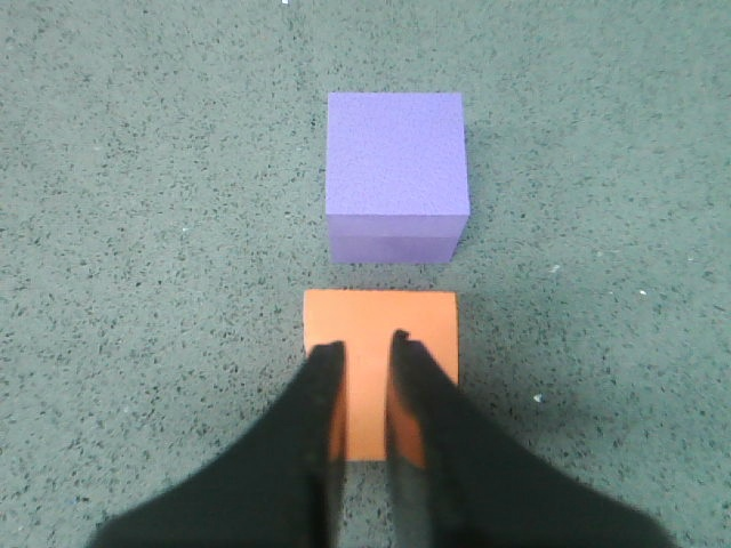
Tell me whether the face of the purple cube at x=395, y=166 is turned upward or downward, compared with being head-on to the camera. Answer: Upward
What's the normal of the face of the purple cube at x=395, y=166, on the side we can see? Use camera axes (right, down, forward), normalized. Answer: [-0.02, -0.31, -0.95]
